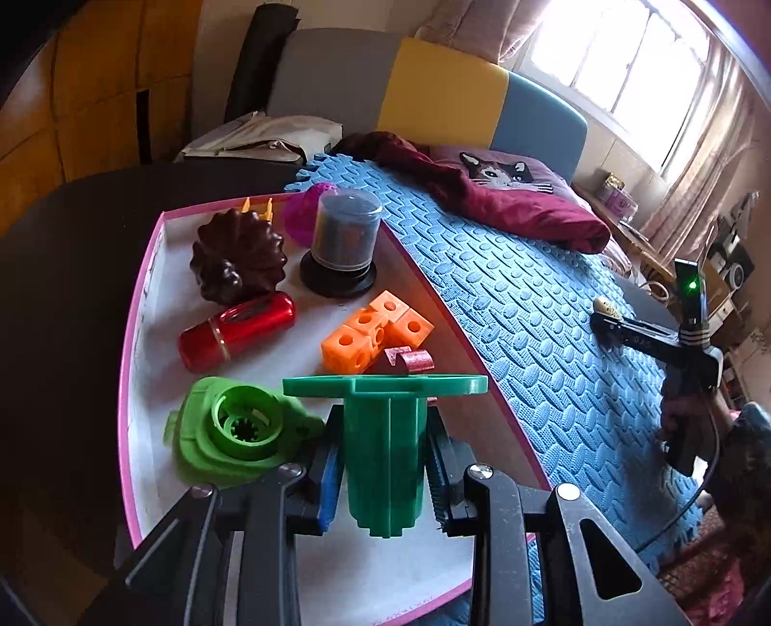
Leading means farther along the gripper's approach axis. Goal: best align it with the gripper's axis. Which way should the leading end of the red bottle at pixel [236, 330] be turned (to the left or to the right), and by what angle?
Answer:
Turn it 46 degrees left.
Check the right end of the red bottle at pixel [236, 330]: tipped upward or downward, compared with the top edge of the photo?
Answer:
Up.
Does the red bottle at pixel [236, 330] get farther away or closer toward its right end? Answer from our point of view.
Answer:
Farther away.
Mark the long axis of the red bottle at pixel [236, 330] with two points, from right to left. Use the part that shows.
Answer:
[292, 300] and [182, 360]
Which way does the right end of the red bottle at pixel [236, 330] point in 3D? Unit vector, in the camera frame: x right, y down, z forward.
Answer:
x=0.68, y=-0.41, z=0.61
